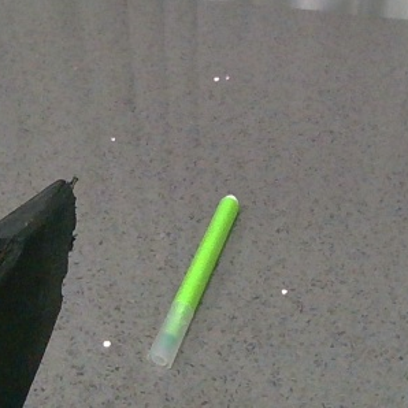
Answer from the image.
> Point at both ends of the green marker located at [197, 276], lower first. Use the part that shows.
[157, 364] and [234, 196]
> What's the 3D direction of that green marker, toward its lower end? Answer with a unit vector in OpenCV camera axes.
x=-0.37, y=0.73, z=-0.58
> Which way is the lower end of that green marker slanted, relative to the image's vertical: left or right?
left
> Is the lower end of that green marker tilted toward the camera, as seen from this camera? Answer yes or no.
yes
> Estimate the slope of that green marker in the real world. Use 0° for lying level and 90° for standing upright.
7°
